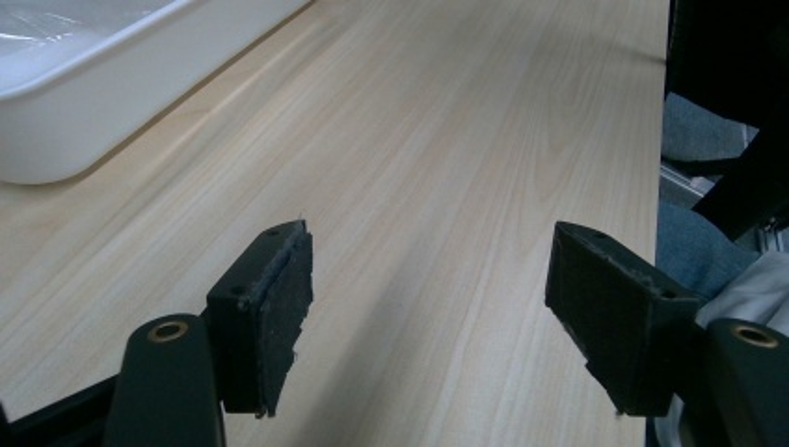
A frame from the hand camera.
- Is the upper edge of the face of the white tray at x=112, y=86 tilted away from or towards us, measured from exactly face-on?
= towards
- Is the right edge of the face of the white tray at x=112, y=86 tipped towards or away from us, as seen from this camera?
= away
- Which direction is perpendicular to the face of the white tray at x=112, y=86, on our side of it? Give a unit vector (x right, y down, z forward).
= x=0.84, y=0.54, z=-0.04
